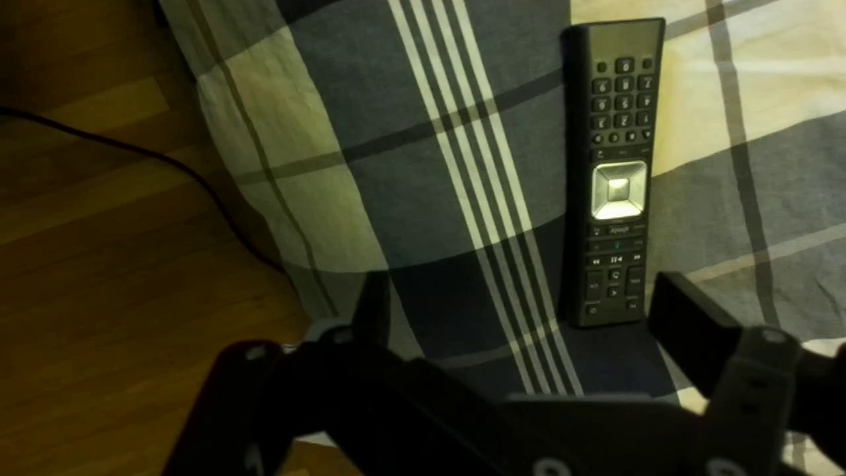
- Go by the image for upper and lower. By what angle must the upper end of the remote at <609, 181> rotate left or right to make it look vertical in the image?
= turn it 4 degrees left
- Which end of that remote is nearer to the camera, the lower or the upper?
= upper
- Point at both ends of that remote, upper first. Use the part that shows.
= <619, 20> and <600, 329>
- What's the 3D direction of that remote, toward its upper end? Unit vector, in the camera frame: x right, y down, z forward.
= [-0.06, -0.95, -0.31]
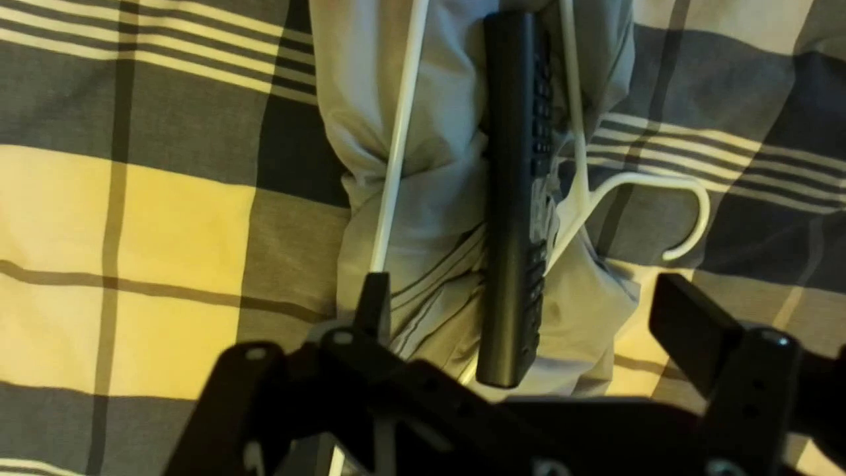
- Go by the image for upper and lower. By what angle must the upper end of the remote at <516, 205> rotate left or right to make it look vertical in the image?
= turn it 2 degrees left
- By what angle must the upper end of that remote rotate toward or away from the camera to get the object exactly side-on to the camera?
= turn it 9 degrees away from the camera
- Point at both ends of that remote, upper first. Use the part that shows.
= <522, 11> and <511, 388>
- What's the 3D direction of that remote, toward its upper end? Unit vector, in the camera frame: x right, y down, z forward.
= [-0.01, -0.98, -0.21]
